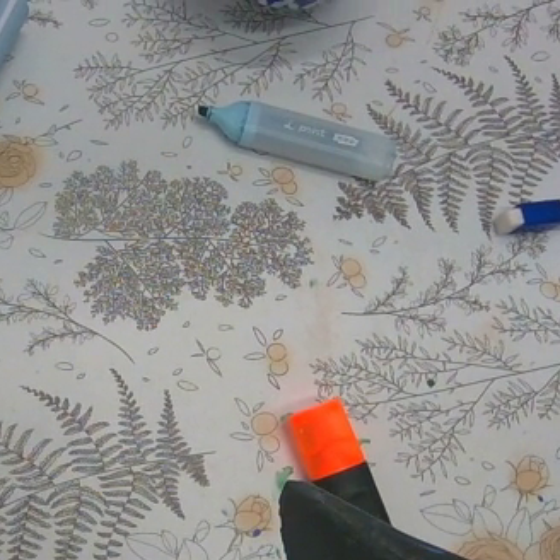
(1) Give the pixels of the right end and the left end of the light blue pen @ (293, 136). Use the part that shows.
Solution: (394, 164) and (197, 109)
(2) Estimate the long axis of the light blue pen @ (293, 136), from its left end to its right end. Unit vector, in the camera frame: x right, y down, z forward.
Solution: x=0.94, y=0.29, z=0.20
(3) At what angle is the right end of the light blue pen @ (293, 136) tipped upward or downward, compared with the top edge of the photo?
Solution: down by 16 degrees
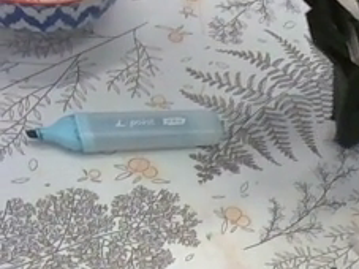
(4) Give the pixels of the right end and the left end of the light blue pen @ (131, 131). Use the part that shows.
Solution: (223, 128) and (26, 134)
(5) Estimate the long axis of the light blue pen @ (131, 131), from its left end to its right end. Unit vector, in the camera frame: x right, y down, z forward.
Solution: x=0.98, y=-0.11, z=0.15
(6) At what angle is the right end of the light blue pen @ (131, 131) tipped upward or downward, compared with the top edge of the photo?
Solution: up by 2 degrees
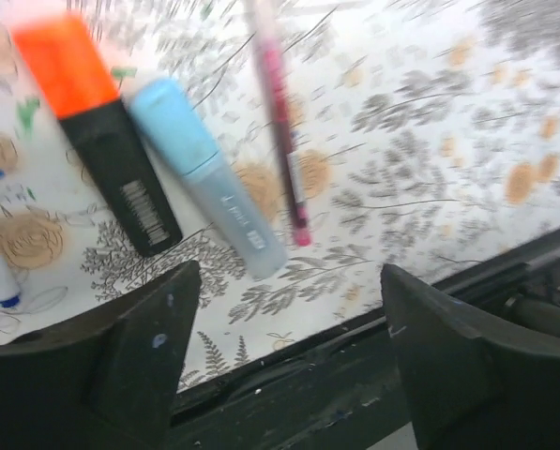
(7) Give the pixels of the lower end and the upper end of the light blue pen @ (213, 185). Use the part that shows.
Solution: (274, 272) and (144, 87)
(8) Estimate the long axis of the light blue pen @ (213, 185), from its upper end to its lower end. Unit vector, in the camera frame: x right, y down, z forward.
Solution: x=0.45, y=0.72, z=0.53
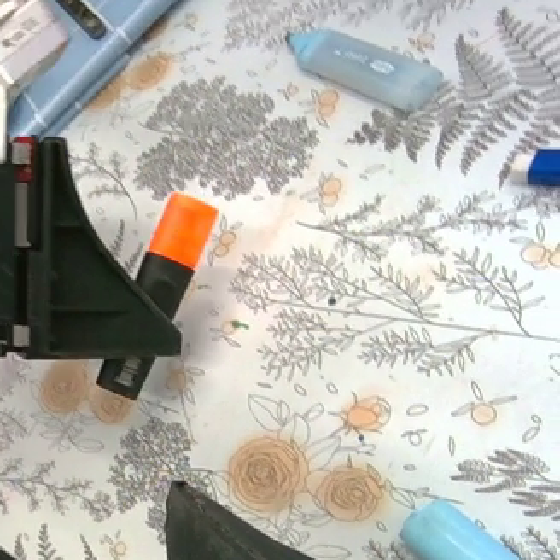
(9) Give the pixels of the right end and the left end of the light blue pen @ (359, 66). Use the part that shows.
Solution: (433, 96) and (288, 37)
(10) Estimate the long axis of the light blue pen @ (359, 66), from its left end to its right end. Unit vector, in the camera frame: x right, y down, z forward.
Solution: x=0.67, y=0.53, z=-0.52
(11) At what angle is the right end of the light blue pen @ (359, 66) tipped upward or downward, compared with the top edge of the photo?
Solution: down by 22 degrees
